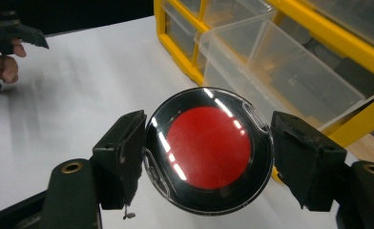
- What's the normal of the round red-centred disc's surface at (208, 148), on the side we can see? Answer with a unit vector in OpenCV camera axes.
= [0.01, -0.37, -0.93]
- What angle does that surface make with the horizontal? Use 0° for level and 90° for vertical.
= 15°
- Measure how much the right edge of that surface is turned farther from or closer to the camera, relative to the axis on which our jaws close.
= 0°
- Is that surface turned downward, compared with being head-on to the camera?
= No
